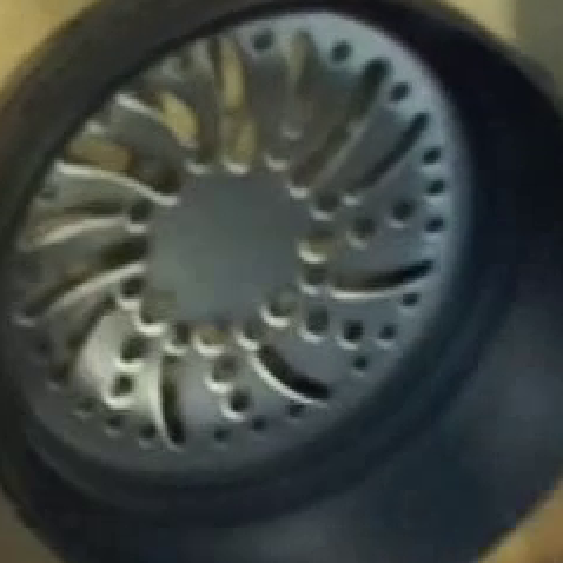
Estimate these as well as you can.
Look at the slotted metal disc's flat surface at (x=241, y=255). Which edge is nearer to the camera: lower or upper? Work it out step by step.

Normal (right, down, forward): [0.31, 0.37, -0.87]
Result: the upper edge

